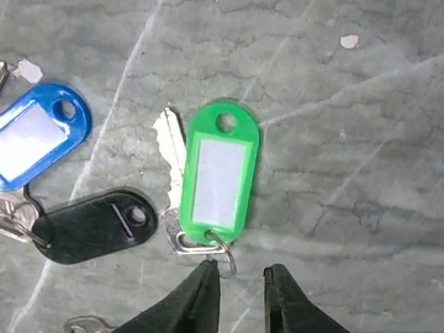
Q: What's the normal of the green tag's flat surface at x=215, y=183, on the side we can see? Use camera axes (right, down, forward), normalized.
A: x=-0.20, y=0.37, z=-0.91
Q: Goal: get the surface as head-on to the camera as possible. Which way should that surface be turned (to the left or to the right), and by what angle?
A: turn it right by 13°
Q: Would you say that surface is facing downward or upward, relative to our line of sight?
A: down
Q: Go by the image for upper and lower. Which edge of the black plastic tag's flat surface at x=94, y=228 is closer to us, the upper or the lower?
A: upper
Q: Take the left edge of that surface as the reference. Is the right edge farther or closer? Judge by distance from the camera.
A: closer
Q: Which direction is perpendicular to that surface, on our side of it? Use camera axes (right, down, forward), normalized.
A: x=-0.17, y=0.40, z=-0.90
